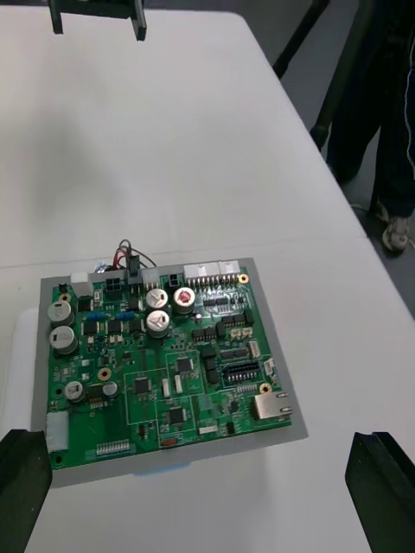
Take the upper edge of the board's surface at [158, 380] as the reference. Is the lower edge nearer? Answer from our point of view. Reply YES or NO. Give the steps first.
Normal (right, down, forward): (0.11, -0.52, -0.85)
Result: YES
